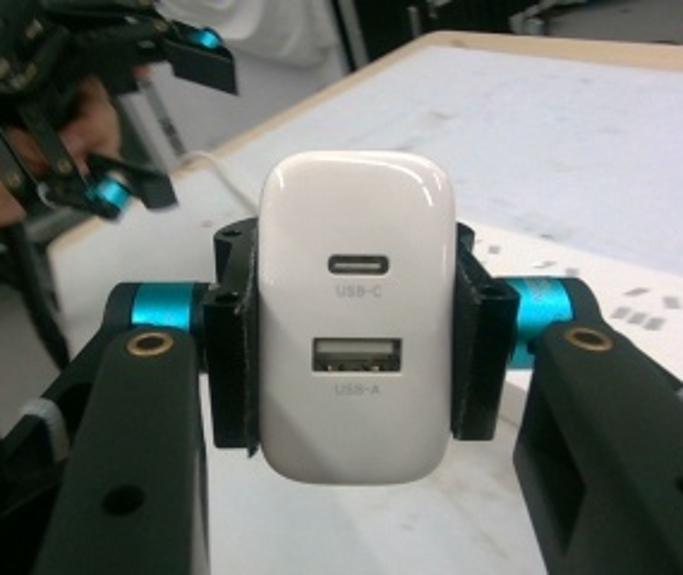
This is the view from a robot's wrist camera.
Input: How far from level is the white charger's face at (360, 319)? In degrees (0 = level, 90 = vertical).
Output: 56°
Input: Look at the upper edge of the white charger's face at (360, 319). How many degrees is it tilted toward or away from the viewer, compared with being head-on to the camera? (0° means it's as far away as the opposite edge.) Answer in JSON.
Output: {"direction": "toward", "degrees": 8}
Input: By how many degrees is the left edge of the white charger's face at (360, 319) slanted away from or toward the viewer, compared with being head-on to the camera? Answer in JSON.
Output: {"direction": "toward", "degrees": 4}
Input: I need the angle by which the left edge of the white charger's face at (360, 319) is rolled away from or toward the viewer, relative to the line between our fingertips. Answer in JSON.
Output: {"direction": "away", "degrees": 4}
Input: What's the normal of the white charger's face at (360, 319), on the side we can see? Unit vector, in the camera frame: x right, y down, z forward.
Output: (0.03, 0.08, -1.00)
